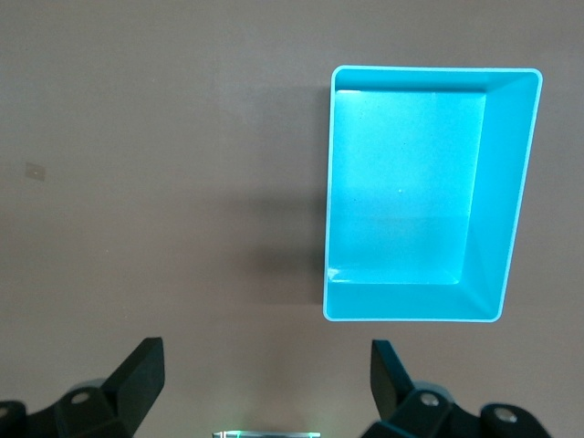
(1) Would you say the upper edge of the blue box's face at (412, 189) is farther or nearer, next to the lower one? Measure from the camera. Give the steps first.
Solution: Normal (right, down, forward): x=-0.02, y=0.23, z=-0.97
Result: Nearer
